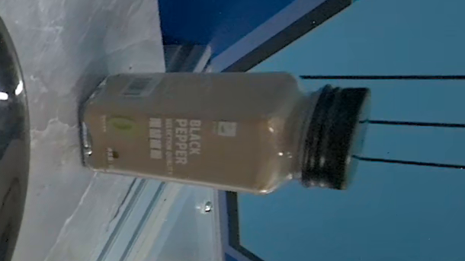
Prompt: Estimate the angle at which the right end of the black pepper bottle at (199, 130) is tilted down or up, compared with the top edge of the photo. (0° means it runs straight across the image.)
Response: 5 deg down.

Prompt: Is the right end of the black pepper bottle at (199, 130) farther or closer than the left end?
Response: Closer.

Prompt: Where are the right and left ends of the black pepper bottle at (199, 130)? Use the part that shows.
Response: (355, 144) and (78, 119)

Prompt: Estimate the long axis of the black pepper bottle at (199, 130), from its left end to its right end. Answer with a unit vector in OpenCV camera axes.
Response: x=0.98, y=0.14, z=-0.16

